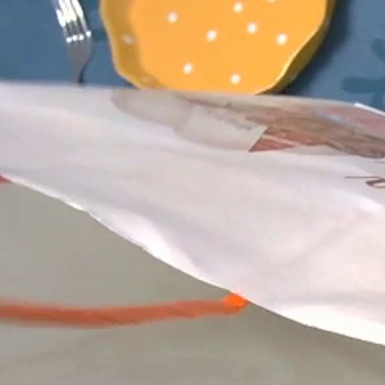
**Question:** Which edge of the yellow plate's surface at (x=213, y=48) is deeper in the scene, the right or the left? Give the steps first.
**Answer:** Normal (right, down, forward): [-0.63, -0.30, -0.72]
Result: Left.

